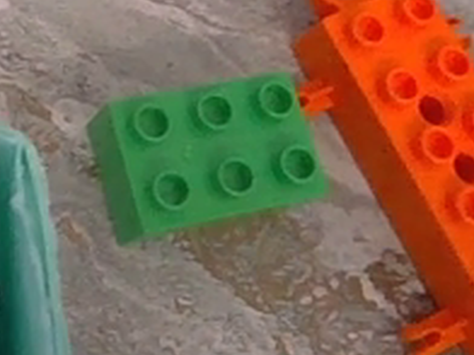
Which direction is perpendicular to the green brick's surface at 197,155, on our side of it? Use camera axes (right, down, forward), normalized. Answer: [0.39, -0.23, -0.89]
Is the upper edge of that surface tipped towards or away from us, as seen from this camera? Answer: away from us
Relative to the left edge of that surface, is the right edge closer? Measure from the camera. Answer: no
